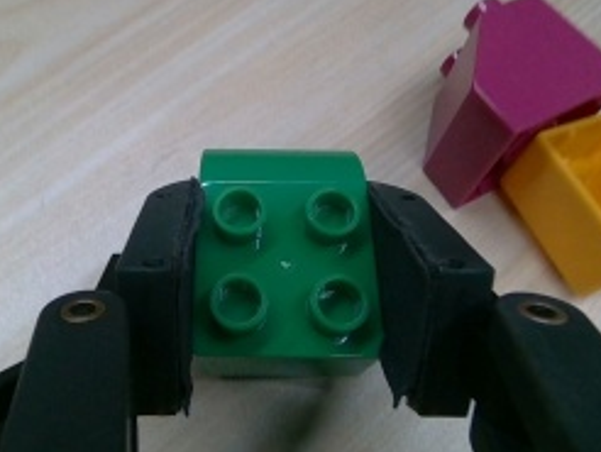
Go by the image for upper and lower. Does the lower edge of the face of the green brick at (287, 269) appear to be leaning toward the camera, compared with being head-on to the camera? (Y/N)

Y

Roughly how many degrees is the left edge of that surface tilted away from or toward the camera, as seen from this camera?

7° toward the camera

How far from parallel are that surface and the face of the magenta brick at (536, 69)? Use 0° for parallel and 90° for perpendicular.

3°

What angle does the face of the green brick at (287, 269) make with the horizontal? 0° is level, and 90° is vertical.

1°

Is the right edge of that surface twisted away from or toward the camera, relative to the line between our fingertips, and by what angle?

1° away from the camera

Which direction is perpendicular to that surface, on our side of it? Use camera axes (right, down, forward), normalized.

x=0.13, y=-0.43, z=-0.89

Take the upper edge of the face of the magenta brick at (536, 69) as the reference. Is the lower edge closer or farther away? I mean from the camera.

closer

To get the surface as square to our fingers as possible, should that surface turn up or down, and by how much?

turn it 44° down

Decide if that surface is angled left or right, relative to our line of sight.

right

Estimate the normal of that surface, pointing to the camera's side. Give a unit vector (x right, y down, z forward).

x=0.10, y=-0.41, z=-0.91

